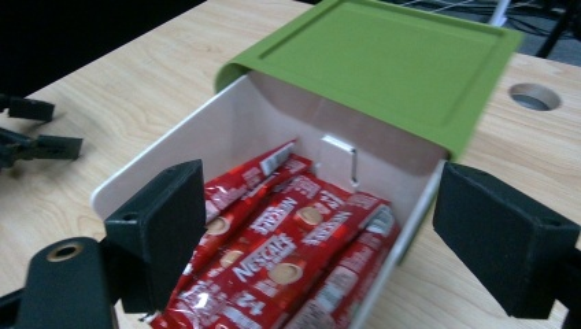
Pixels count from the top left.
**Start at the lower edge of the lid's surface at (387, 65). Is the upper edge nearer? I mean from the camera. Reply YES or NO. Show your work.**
Normal (right, down, forward): [-0.07, -0.65, -0.75]
Result: NO

